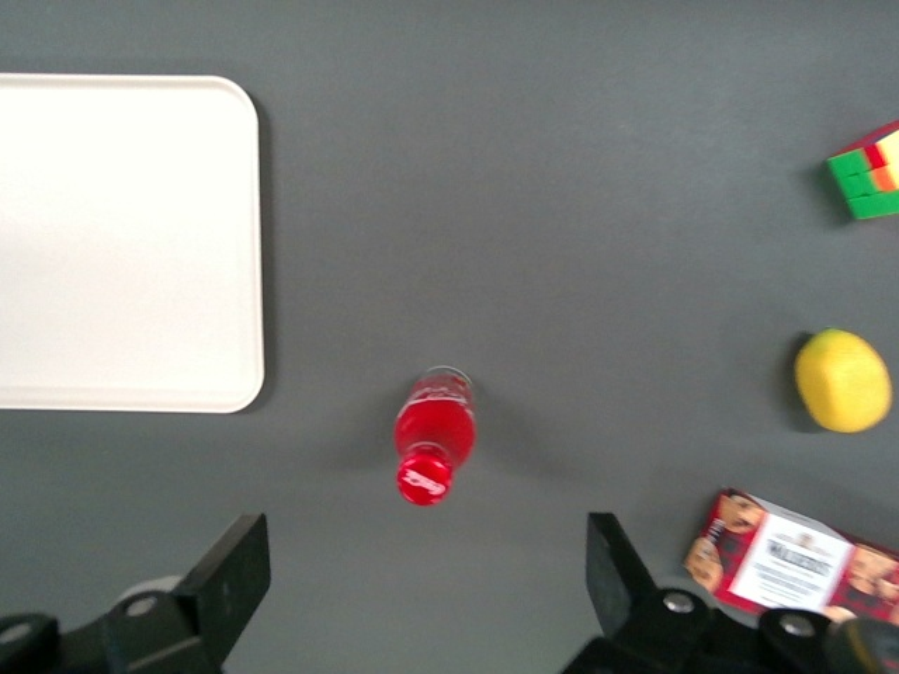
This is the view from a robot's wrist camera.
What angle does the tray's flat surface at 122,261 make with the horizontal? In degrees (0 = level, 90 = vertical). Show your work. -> Normal (right, down, forward): (-0.01, 0.14, -0.99)
Up: (-0.01, 0.13, -0.99)
Result: 0 deg.
